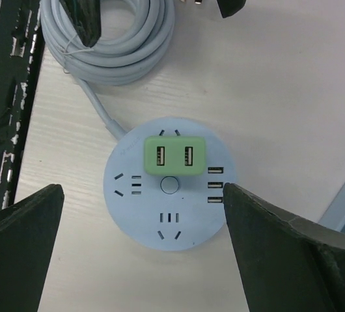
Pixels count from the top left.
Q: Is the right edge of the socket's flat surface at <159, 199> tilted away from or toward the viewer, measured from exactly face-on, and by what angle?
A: away by 1°
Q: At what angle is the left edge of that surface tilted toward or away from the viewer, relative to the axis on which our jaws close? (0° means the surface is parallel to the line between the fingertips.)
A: away by 2°
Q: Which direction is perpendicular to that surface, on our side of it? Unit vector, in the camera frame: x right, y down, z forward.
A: [0.07, 0.00, -1.00]
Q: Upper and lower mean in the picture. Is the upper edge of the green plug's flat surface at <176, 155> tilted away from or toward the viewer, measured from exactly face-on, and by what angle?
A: toward by 1°
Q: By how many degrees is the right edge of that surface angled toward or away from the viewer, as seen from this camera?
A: away by 5°
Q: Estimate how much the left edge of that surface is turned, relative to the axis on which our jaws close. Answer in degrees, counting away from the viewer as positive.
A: 1
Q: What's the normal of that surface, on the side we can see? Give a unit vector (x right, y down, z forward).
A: [0.08, 0.02, -1.00]
